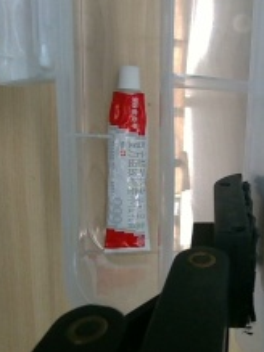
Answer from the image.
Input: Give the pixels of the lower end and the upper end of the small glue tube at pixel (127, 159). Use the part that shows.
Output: (125, 249) and (128, 66)
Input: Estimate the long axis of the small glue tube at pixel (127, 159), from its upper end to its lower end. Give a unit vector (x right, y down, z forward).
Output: [-0.02, 0.99, 0.13]
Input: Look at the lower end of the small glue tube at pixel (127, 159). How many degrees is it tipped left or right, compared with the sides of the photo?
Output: Left by 1°
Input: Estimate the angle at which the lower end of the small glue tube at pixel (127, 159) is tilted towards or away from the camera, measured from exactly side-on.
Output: Away by 5°
